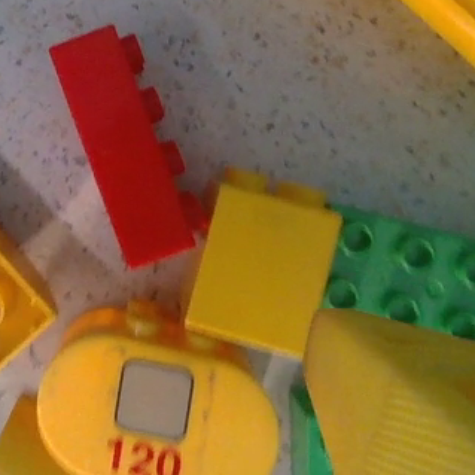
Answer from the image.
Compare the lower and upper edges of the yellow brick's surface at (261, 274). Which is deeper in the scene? The lower edge.
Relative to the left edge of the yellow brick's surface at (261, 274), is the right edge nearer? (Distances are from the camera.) No.
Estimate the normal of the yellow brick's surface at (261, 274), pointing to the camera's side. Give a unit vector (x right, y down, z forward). (0.15, 0.14, -0.98)
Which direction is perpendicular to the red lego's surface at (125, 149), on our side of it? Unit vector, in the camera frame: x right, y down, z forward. (0.18, 0.13, -0.98)
